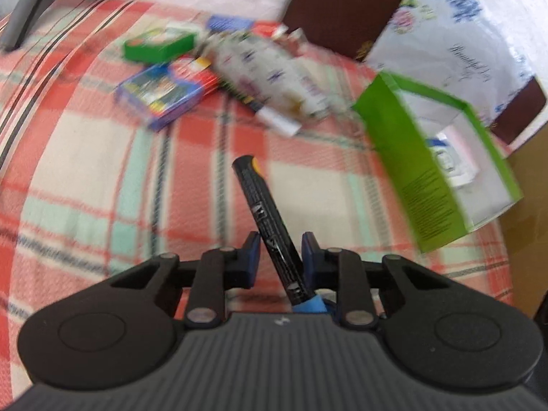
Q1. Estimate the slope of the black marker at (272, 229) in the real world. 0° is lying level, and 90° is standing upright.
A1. 3°.

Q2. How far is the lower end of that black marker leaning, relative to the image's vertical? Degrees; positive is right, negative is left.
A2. 24

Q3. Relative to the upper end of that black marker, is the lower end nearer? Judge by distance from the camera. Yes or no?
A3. Yes.

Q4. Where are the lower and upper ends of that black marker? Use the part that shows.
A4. (305, 302) and (240, 156)

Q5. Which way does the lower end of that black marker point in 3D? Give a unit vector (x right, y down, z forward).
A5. (0.40, 0.89, -0.24)

